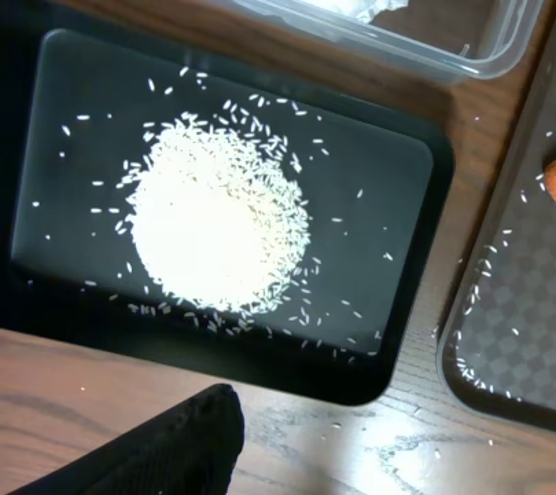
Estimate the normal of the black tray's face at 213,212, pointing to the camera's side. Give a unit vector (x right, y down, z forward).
x=-0.25, y=0.18, z=-0.95
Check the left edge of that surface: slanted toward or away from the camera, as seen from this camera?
Away from the camera
